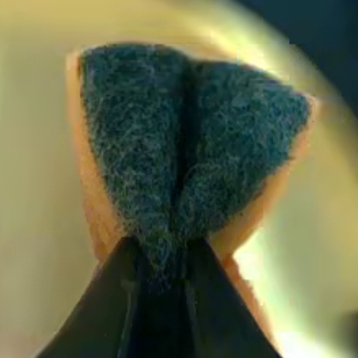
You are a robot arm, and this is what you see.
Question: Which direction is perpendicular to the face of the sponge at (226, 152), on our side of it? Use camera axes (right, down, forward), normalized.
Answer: [0.18, -0.40, -0.90]

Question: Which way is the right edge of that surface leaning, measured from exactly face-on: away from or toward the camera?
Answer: Away from the camera.

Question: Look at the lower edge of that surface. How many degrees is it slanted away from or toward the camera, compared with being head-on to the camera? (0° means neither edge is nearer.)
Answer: Toward the camera by 27°.

